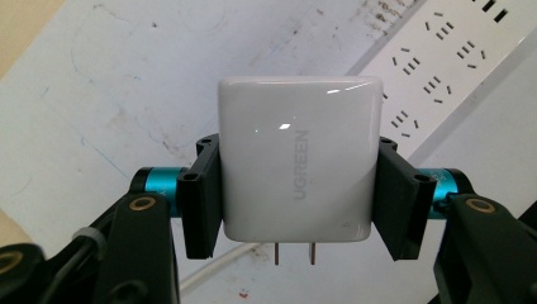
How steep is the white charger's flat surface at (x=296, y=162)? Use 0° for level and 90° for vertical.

11 degrees

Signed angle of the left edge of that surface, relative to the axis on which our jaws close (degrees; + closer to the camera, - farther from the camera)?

-1

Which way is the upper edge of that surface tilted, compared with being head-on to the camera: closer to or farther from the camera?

Closer to the camera

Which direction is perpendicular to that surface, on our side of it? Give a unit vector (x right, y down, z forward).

[-0.03, 0.22, -0.98]

